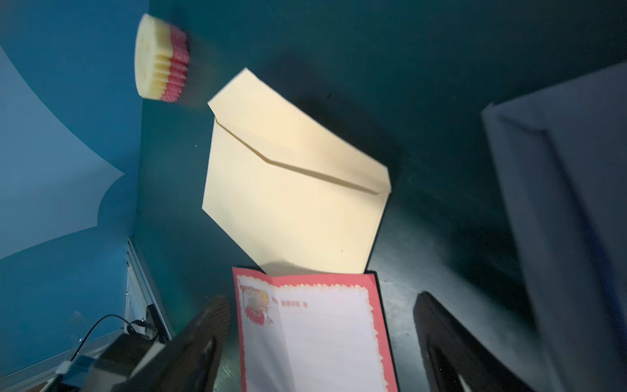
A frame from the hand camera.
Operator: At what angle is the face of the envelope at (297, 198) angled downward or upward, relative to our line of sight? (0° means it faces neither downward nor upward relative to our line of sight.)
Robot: 7 degrees down
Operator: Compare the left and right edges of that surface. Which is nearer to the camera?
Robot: right
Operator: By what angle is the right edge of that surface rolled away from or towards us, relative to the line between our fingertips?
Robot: 39 degrees towards
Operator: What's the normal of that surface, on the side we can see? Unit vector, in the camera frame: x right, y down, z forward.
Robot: [-0.63, 0.08, -0.77]
